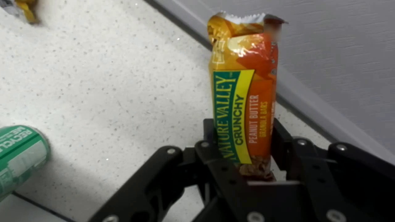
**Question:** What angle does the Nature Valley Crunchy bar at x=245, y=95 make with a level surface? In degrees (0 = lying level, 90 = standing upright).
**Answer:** 2°

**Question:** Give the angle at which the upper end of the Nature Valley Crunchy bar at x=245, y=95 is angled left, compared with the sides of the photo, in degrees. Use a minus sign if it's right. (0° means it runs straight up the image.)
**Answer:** 2

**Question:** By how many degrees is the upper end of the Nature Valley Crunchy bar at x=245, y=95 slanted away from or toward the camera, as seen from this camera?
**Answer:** 20° toward the camera

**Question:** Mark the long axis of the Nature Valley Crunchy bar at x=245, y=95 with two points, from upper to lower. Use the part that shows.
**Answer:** x=241, y=9 and x=248, y=179

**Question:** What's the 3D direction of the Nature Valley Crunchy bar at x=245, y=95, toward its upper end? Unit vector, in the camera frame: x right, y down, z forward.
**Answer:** (-0.11, -0.93, -0.35)

